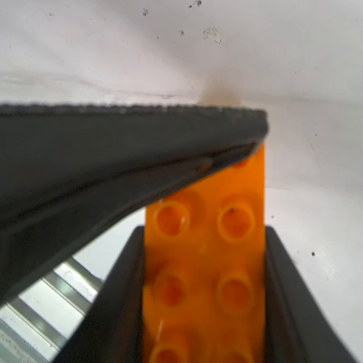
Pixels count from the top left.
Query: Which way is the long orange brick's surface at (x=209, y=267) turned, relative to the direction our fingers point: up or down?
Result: Up.
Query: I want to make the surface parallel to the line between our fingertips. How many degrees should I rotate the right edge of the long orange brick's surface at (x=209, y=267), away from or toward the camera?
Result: Turn it away from the camera by 1°.
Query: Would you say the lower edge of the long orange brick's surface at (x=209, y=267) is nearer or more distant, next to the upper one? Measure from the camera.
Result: More distant.
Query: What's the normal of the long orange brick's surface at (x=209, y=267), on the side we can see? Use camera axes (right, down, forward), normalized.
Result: x=-0.09, y=0.10, z=-0.99
